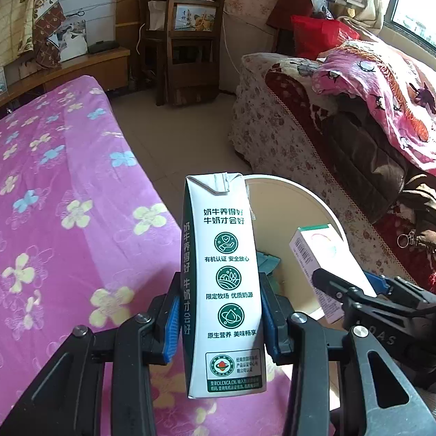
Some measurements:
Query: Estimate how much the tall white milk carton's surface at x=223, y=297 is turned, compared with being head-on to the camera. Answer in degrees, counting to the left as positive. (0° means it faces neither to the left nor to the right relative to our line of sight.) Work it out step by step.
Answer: Normal (right, down, forward): [0.06, -0.46, -0.89]
Result: -5
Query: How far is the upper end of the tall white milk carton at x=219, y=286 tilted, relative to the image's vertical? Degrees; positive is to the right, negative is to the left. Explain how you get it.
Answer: Ends: upper x=212, y=173; lower x=226, y=397
Result: -4
